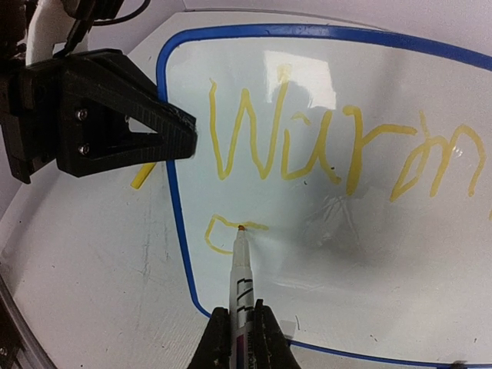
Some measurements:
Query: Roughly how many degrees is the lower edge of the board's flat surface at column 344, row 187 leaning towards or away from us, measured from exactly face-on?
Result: away by 26 degrees
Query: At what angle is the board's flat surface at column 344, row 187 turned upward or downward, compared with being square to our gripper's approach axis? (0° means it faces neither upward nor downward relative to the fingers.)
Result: down by 1 degree
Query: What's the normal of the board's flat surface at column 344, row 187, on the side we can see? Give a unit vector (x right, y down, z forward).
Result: [-0.37, 0.43, -0.82]
